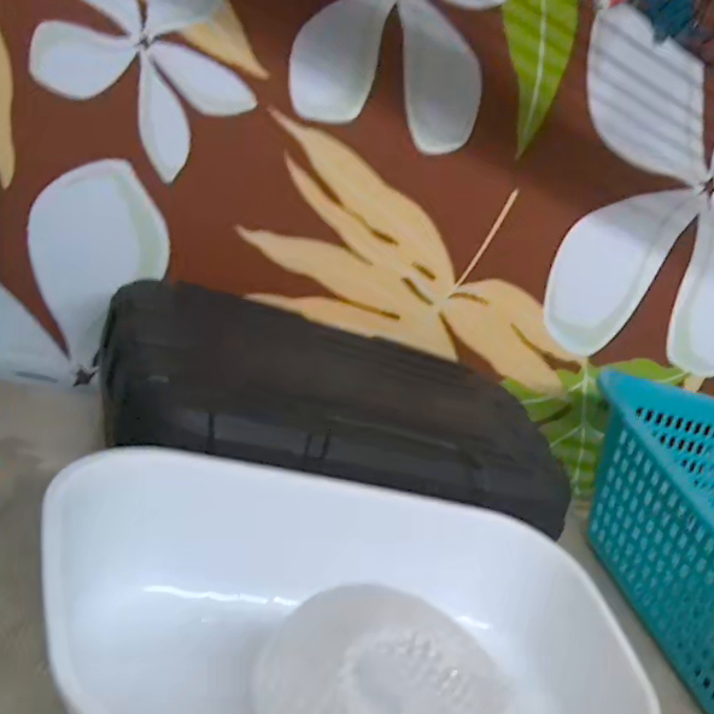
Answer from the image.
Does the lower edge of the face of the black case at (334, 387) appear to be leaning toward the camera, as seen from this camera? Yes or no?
yes
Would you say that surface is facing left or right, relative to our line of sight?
right
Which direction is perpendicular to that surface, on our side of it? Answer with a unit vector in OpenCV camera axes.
[0.32, -0.86, -0.39]
